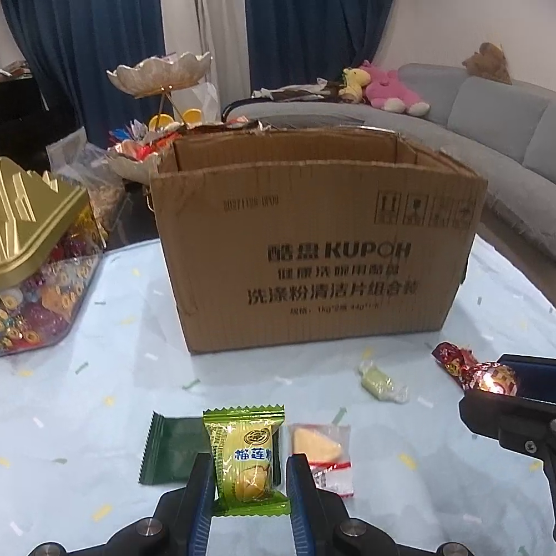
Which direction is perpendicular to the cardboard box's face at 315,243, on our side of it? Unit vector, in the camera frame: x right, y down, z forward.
(0.15, 0.55, -0.82)
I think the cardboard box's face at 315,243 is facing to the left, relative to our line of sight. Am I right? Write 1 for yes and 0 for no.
0
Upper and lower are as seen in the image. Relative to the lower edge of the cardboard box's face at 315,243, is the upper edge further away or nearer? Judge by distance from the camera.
Nearer.
